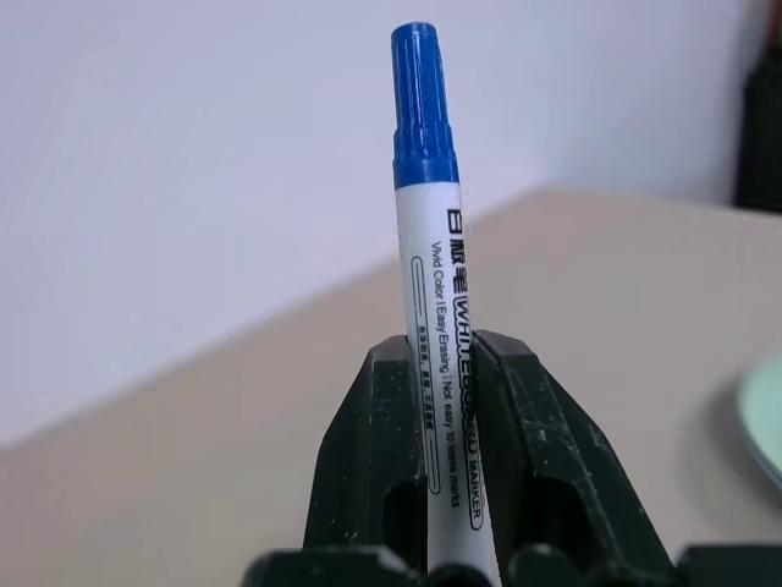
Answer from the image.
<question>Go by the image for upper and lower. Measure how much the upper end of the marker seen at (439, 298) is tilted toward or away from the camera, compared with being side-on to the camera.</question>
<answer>1° away from the camera.</answer>
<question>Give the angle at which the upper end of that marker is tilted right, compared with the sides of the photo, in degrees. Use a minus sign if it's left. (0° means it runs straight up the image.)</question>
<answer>-5</answer>
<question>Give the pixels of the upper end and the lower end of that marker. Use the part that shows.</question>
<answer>(414, 23) and (463, 578)</answer>
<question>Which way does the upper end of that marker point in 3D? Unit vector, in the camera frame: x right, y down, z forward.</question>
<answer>x=-0.09, y=-1.00, z=0.03</answer>
